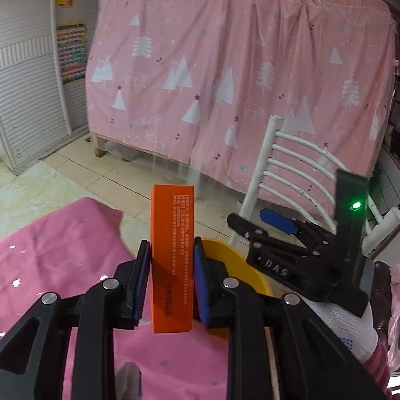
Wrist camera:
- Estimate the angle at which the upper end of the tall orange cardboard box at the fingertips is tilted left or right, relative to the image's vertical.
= 1° left
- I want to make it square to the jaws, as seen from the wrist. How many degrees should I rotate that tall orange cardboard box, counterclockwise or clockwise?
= Turn it 1° clockwise
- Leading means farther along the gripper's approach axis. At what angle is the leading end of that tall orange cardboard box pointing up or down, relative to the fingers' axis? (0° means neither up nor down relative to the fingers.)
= 65° up
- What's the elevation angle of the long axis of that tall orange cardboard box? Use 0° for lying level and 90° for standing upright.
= 37°
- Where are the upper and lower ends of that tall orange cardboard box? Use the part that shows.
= (172, 184) and (174, 333)
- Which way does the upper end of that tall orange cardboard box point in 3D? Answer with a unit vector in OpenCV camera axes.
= (-0.03, -0.99, 0.13)
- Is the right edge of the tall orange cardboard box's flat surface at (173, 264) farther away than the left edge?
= Yes
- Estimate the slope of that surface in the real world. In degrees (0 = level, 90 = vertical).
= 39°
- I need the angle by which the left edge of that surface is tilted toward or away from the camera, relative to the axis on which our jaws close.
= 7° toward
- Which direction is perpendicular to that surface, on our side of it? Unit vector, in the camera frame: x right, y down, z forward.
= (0.27, -0.12, -0.96)
